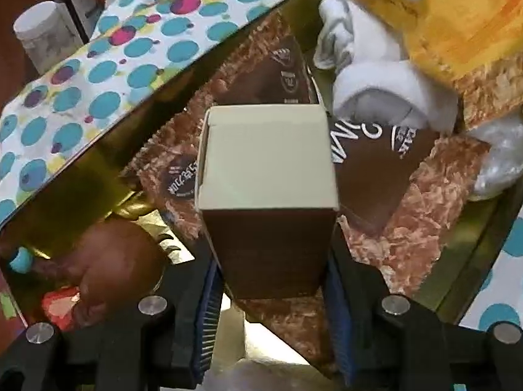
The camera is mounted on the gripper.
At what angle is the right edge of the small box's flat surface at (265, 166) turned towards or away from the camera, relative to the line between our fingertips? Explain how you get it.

Normal (right, down, forward): x=-0.03, y=-0.49, z=-0.87
Line between the fingertips: x=1.00, y=0.00, z=-0.02
Result: 1 deg towards

